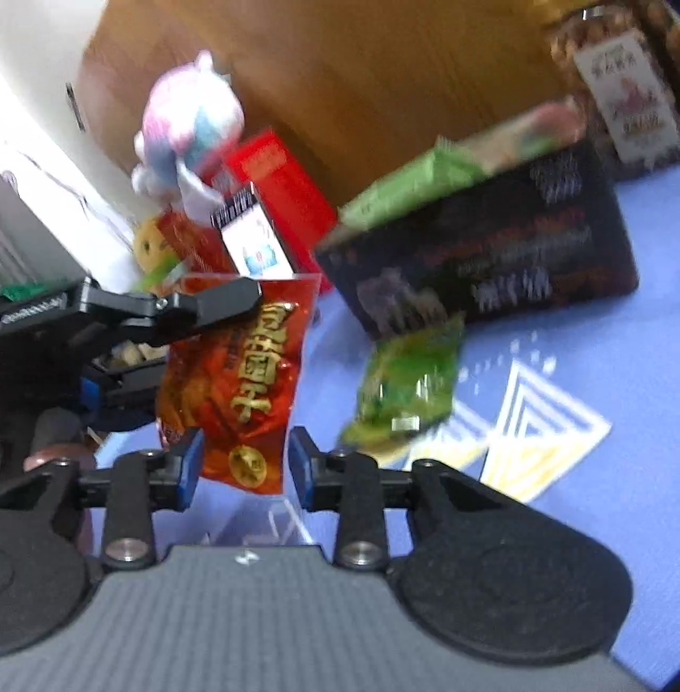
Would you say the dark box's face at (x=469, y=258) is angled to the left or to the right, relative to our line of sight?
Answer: Left.
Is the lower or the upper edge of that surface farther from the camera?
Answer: Lower.
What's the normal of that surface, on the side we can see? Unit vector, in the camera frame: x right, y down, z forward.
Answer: (-0.49, 0.65, -0.58)
